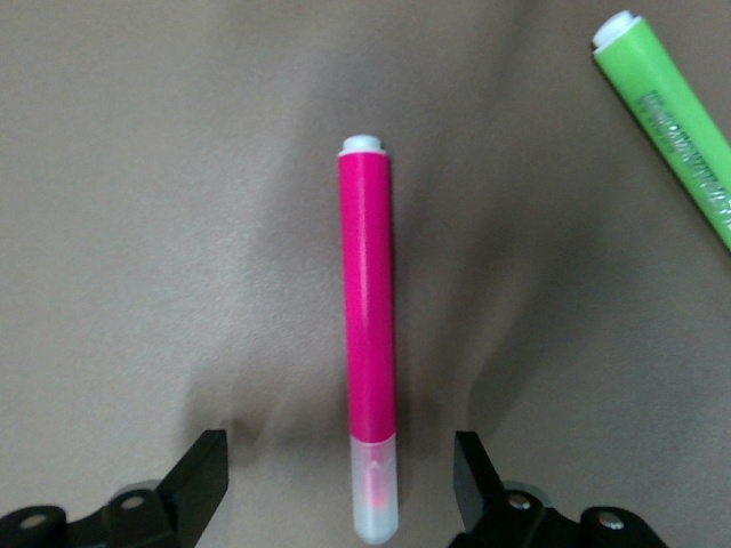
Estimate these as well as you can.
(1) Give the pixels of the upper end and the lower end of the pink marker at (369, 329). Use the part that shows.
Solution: (363, 135) and (376, 544)
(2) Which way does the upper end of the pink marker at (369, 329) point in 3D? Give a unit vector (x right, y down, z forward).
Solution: (-0.03, -0.99, -0.10)
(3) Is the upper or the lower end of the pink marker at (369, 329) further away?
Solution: The lower end.
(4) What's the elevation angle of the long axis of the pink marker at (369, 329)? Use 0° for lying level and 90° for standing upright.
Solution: 2°.
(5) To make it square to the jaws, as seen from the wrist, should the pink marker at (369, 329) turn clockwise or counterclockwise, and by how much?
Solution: Turn it 1° clockwise.
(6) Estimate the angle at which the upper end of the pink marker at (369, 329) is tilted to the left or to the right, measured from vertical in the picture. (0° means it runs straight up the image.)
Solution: 2° to the left.
